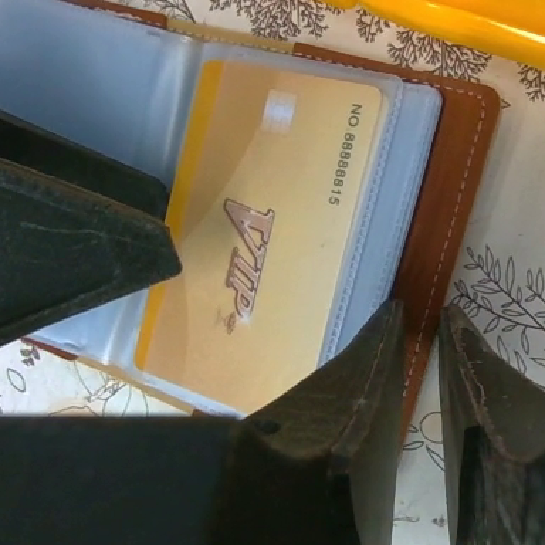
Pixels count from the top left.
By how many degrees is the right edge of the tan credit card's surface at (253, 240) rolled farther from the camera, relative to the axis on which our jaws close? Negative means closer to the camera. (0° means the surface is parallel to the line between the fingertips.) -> -15
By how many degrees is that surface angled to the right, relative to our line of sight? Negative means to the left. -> -31
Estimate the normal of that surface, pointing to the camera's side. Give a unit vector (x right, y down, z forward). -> [-0.49, 0.01, -0.87]
